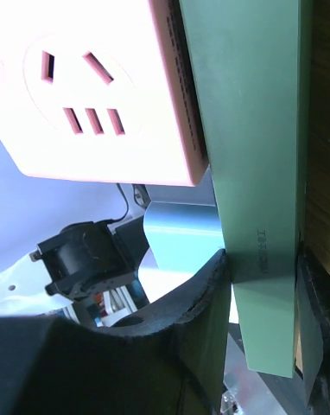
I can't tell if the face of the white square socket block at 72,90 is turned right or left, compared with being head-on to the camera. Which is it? left
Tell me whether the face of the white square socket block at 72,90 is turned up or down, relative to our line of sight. down
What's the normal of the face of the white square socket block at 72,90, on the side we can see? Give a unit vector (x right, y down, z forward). (-0.34, 0.67, -0.66)
